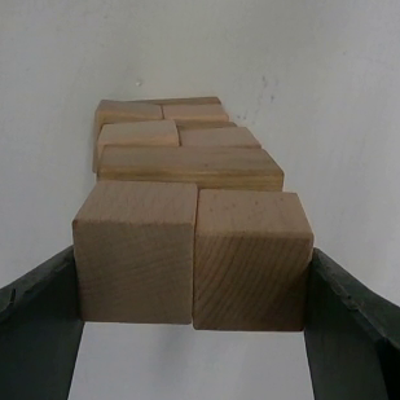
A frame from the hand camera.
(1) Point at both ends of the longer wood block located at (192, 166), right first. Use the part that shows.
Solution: (283, 171) and (99, 162)
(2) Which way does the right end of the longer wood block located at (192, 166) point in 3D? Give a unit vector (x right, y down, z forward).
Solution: (1.00, 0.05, 0.00)
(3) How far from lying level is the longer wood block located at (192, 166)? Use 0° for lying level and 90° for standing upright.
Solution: 7°
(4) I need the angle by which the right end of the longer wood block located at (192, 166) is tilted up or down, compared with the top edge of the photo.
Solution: down by 3°
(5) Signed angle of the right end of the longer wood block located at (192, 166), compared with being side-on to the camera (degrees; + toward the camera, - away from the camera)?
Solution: 1
